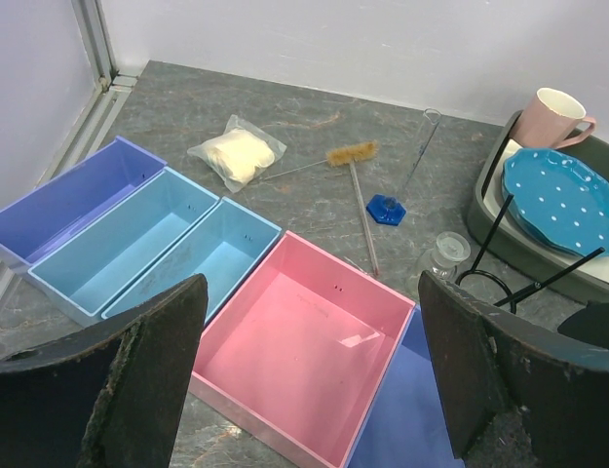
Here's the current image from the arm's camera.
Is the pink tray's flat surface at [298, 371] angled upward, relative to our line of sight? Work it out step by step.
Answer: Normal (right, down, forward): x=0.16, y=-0.60, z=-0.78
Result: Yes.
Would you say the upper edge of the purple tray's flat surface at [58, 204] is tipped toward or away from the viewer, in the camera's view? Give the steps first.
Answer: Normal (right, down, forward): x=0.86, y=0.45, z=-0.23
Result: Toward the viewer.
